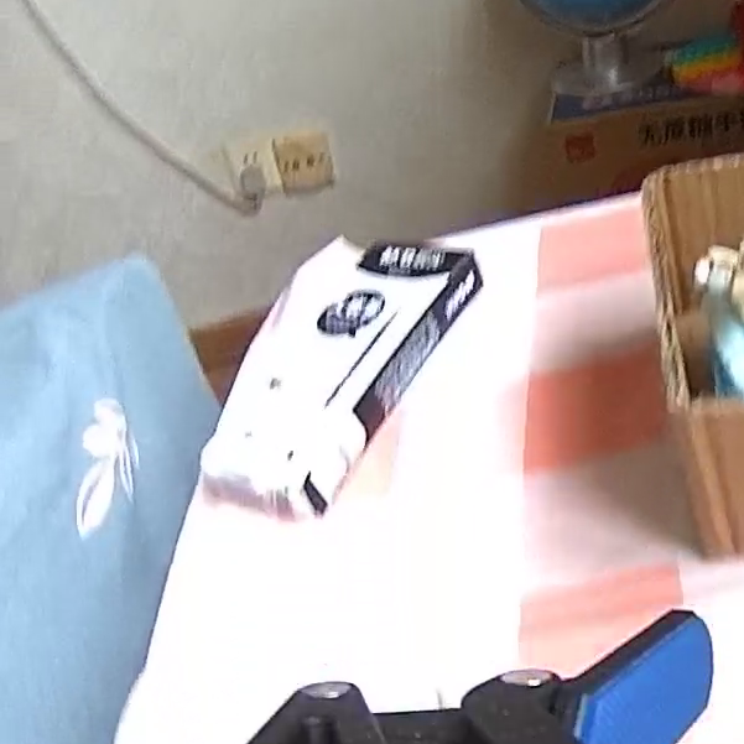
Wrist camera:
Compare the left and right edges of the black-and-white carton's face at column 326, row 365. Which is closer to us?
The right edge.

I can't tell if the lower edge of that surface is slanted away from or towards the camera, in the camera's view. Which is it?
Towards the camera.

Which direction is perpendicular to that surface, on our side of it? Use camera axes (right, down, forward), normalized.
x=-0.35, y=-0.75, z=-0.56

